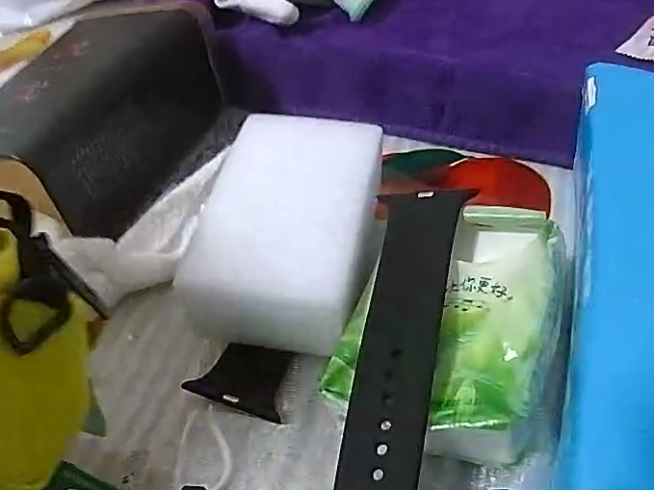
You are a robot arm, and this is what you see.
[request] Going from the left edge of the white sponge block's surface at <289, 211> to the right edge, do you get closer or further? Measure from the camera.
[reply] Closer.
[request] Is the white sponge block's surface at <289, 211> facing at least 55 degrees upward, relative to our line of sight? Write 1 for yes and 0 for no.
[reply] 0
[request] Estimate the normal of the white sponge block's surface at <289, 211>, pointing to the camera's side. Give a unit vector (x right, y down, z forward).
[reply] (-0.10, -0.61, -0.79)
